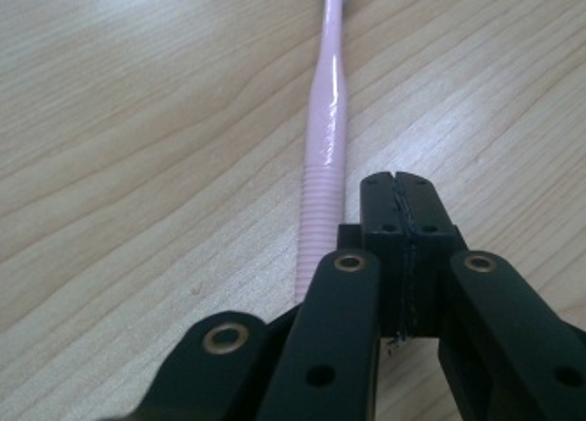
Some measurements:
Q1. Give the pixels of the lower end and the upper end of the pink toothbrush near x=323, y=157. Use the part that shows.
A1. x=312, y=301 and x=335, y=0

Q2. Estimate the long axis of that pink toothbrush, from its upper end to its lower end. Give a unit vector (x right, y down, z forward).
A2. [-0.09, 0.93, -0.36]

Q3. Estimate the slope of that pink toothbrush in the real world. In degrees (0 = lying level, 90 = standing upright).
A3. 1 degree

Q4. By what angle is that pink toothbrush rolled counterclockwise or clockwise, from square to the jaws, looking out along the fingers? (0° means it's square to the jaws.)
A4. 2 degrees clockwise

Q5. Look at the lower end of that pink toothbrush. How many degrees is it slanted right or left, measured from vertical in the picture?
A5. 4 degrees left

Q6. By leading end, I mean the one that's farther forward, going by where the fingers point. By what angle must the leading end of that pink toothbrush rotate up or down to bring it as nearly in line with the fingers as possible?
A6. Turn it 51 degrees down

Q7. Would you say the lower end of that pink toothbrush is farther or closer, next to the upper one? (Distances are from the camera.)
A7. Closer

